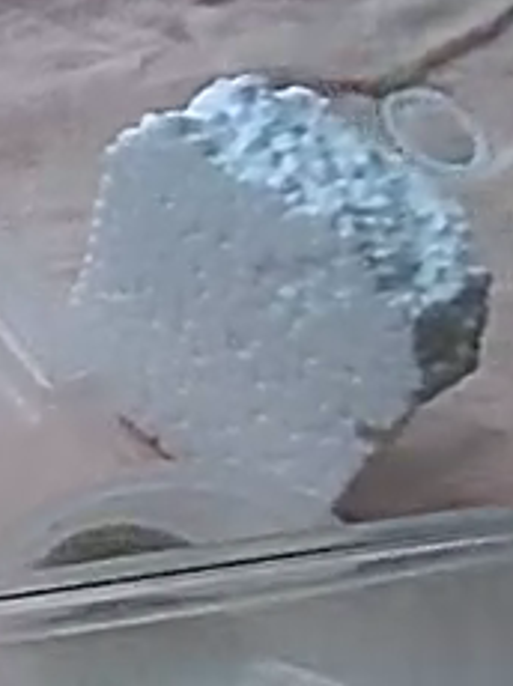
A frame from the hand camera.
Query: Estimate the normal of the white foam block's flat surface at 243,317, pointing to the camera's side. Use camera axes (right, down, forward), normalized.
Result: x=-0.57, y=0.41, z=-0.71
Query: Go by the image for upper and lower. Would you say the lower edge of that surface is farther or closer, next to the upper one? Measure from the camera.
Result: farther
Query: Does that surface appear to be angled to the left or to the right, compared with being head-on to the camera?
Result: left
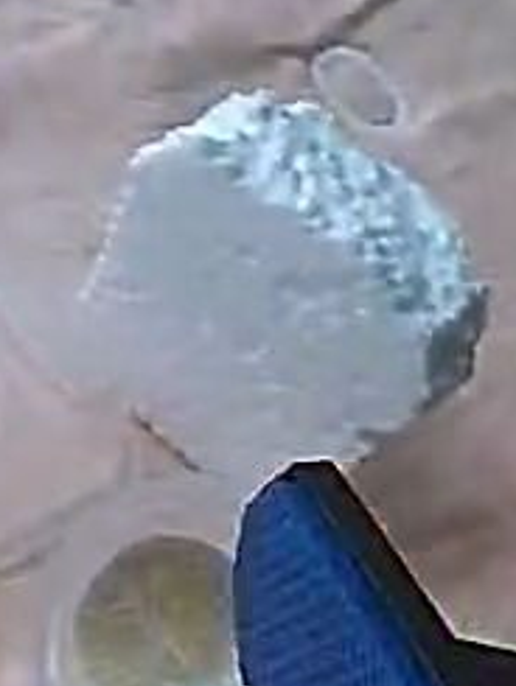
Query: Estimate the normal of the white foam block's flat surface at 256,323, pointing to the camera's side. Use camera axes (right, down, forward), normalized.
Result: x=-0.47, y=0.48, z=-0.74
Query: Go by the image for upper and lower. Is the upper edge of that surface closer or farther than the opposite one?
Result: closer
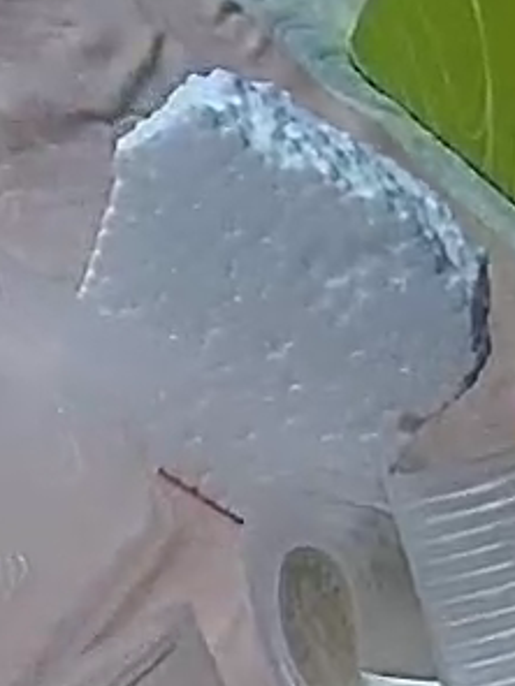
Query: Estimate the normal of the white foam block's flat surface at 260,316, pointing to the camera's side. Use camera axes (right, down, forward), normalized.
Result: x=-0.11, y=0.44, z=-0.89
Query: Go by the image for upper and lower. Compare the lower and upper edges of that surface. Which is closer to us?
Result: upper
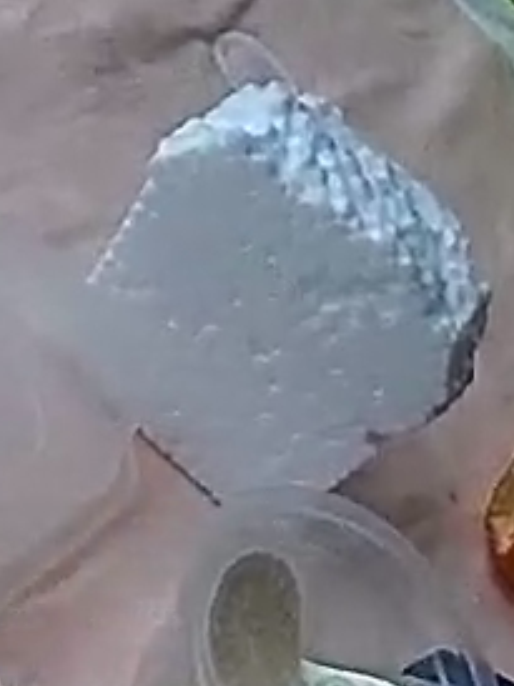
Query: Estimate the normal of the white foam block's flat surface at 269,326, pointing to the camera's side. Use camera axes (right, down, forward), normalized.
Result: x=-0.29, y=0.52, z=-0.80
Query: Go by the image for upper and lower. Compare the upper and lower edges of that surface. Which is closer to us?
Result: upper
